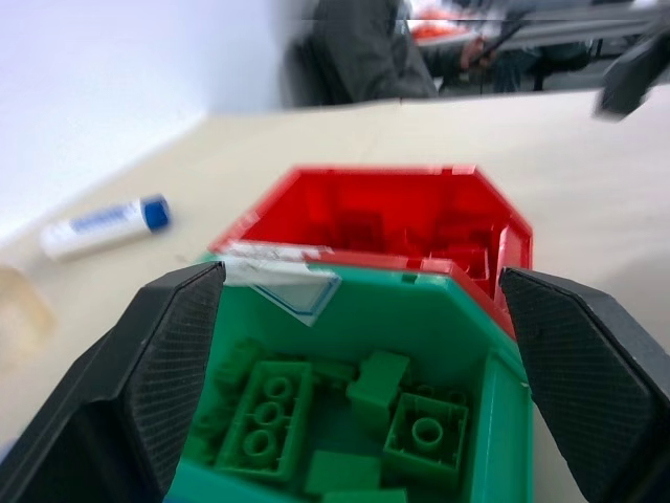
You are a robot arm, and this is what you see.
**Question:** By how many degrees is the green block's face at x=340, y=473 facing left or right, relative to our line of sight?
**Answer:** left by 16 degrees

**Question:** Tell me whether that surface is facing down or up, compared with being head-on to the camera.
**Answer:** up

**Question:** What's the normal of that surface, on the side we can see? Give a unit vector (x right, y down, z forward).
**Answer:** [-0.24, -0.84, -0.49]

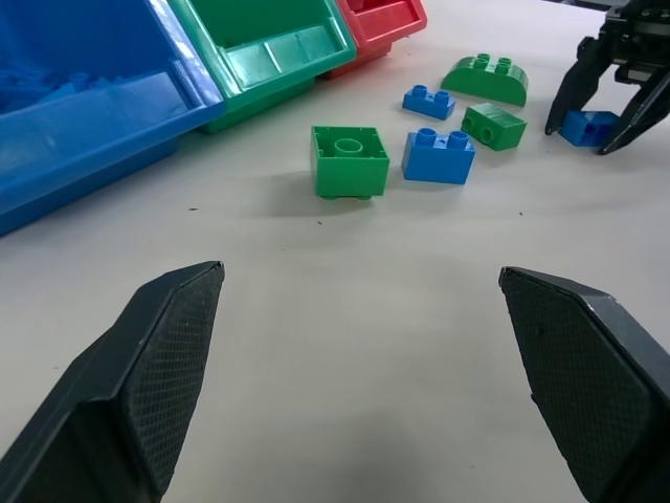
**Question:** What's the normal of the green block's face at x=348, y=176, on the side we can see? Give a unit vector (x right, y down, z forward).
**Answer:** [0.08, 0.70, -0.71]

